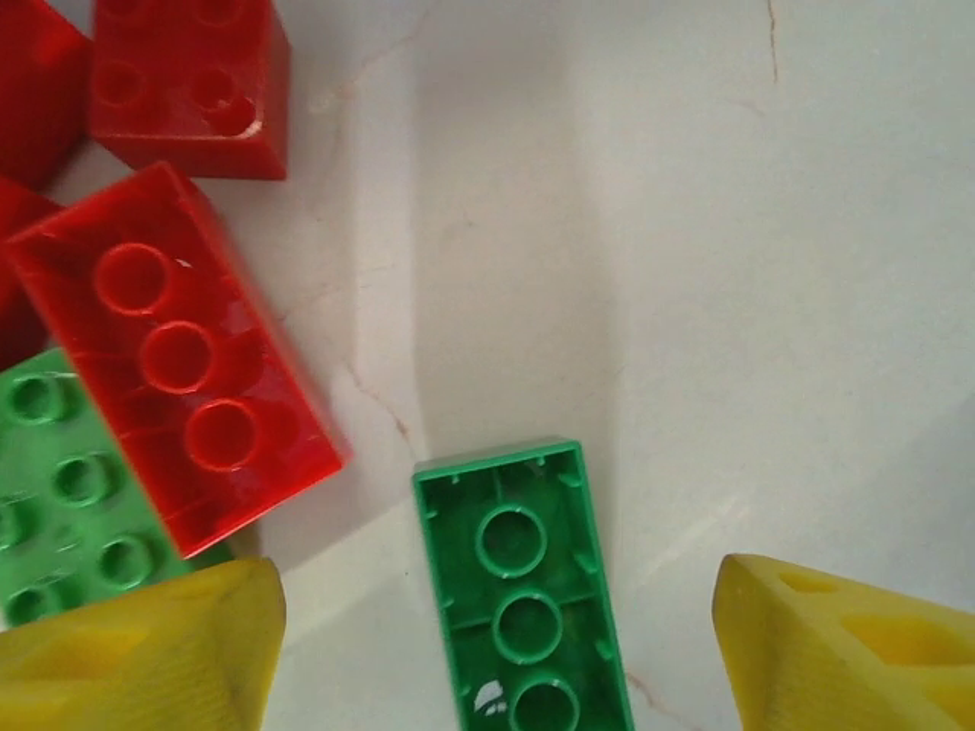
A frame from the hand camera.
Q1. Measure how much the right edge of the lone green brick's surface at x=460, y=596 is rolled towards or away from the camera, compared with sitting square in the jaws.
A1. away by 9°

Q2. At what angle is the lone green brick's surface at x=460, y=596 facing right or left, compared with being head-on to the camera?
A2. right by 6°

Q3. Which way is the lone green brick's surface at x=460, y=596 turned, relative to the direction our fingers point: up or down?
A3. up

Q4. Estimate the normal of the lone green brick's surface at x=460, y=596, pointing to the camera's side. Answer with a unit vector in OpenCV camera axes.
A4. [0.15, -0.06, -0.99]

